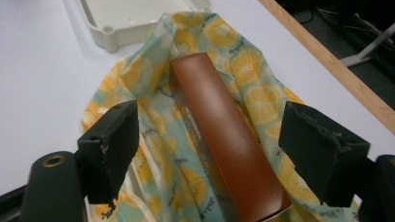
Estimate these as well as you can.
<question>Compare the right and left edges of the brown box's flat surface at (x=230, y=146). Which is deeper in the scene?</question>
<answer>right</answer>
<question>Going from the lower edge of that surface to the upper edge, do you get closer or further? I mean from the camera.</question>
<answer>further</answer>
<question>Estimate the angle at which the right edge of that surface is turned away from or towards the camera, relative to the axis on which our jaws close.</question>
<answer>away by 6 deg</answer>
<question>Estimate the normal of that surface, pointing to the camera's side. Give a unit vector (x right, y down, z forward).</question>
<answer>[0.14, -0.49, -0.86]</answer>
